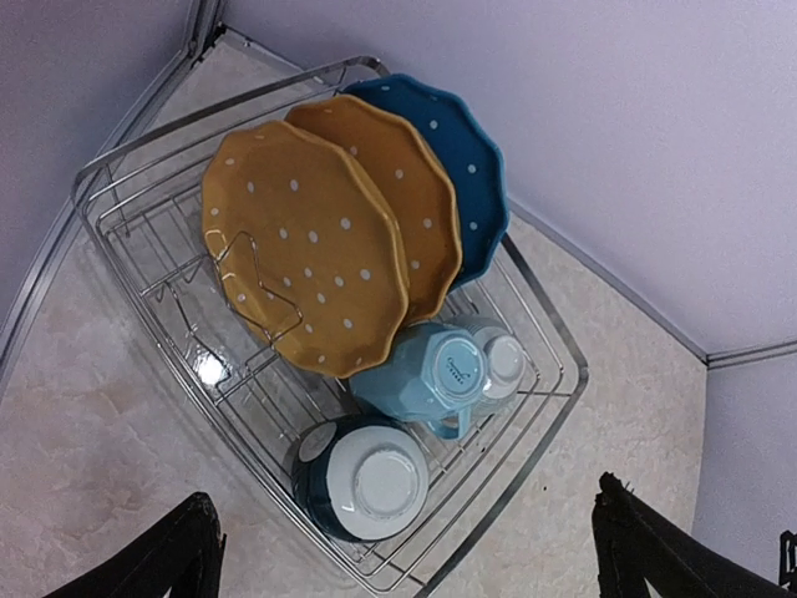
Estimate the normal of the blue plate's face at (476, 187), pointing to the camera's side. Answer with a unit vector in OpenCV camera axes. x=-0.58, y=0.38, z=-0.72
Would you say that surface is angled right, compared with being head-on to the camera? no
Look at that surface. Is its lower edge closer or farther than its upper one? farther
